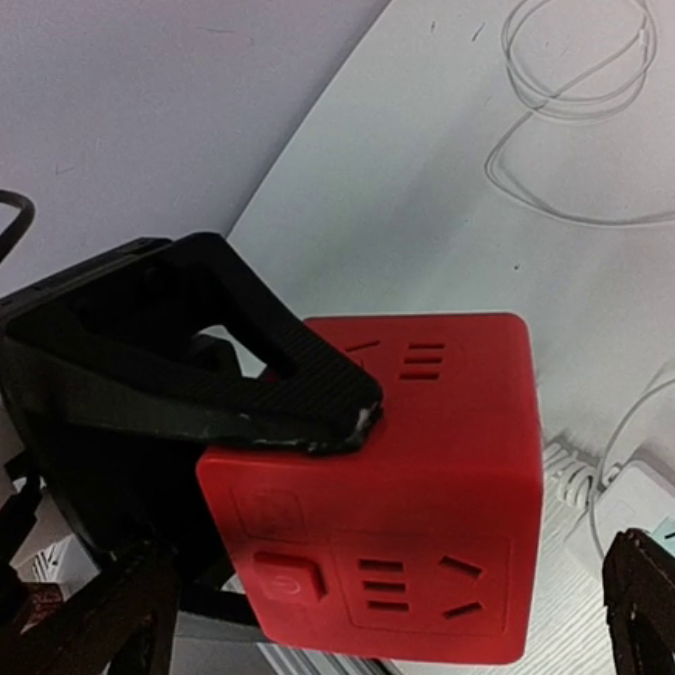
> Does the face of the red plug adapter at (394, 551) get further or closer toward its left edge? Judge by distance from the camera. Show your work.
Normal (right, down, forward): x=-0.24, y=0.40, z=-0.88
Result: further
